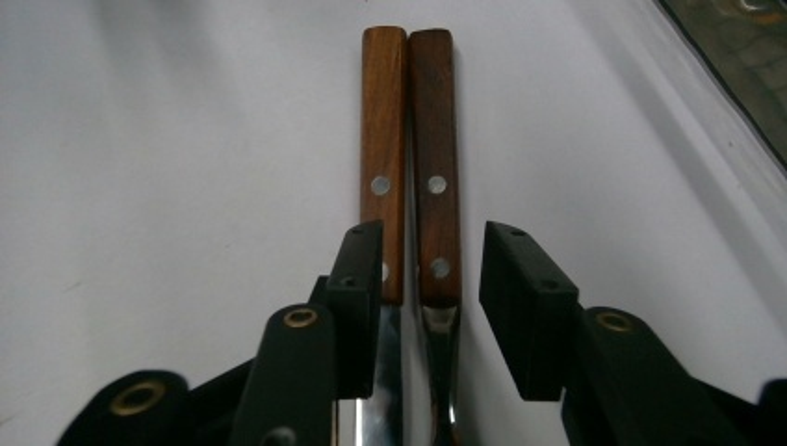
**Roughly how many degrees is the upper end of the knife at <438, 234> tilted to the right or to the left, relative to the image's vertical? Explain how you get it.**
Ends: upper <430, 30>; lower <445, 445>
Result: 2° to the left

